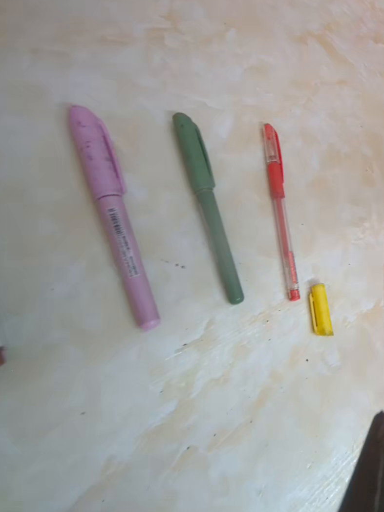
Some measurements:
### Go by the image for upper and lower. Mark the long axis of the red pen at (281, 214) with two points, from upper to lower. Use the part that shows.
(267, 123) and (293, 301)

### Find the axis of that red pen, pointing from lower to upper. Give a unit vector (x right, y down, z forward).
(-0.09, -0.96, 0.25)

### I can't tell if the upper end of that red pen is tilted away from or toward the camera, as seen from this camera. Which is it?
away

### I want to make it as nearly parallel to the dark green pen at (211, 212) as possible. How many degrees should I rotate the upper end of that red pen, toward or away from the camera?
turn it 4 degrees toward the camera

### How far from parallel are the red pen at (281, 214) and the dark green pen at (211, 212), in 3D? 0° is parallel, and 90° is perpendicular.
9 degrees

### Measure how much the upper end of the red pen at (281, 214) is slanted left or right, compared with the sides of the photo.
8 degrees left

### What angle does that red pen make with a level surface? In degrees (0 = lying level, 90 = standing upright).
2 degrees

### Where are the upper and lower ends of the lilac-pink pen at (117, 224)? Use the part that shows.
(83, 105) and (148, 329)

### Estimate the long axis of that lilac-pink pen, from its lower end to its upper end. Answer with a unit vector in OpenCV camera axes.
(-0.27, -0.94, 0.22)

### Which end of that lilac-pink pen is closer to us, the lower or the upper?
lower

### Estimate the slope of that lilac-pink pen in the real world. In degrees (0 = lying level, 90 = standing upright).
2 degrees

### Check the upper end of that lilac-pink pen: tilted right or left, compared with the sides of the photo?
left

